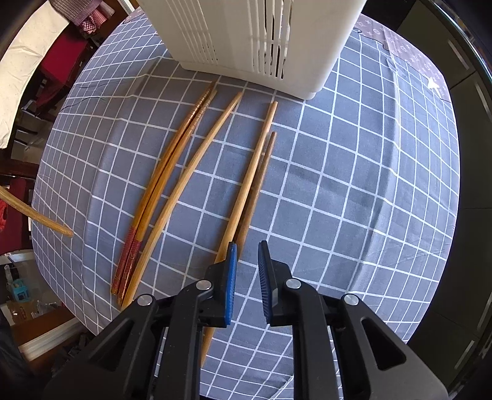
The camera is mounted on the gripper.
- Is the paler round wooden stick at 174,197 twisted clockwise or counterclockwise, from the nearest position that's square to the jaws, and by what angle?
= 32° clockwise
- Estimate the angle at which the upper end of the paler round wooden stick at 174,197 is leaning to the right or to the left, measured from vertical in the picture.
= 28° to the right
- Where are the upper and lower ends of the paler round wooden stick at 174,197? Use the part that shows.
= 242,92 and 124,310
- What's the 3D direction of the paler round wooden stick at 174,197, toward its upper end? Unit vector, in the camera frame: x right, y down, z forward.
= (0.51, -0.86, 0.01)
